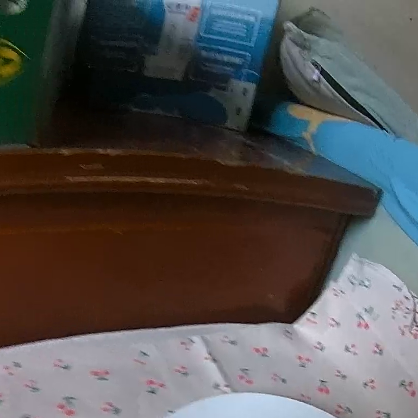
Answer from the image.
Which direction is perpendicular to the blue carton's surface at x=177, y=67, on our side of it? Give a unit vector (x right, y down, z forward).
(-0.05, 0.31, -0.95)
